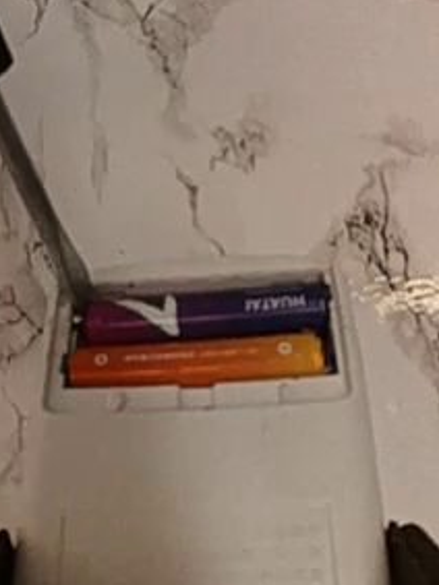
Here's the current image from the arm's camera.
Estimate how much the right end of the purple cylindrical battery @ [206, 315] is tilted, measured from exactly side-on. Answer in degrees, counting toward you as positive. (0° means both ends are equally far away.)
4

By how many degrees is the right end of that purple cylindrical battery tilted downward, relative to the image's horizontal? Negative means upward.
-4

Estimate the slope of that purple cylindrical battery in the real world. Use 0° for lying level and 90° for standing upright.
12°

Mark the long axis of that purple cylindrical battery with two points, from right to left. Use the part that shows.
[329, 306] and [82, 322]

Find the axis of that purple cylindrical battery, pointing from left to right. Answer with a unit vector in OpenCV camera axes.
(1.00, -0.07, -0.04)

